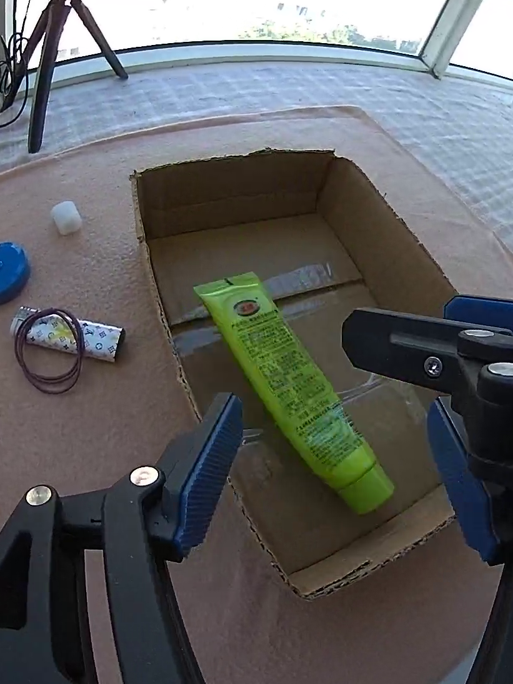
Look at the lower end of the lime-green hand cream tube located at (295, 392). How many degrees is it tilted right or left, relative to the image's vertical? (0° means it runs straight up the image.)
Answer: right by 33 degrees
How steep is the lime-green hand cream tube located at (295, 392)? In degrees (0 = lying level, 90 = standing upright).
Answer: 6 degrees
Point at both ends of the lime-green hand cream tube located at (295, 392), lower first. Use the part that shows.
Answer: (375, 508) and (221, 270)
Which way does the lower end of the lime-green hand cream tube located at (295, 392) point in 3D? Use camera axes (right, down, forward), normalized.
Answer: (0.50, 0.82, -0.26)
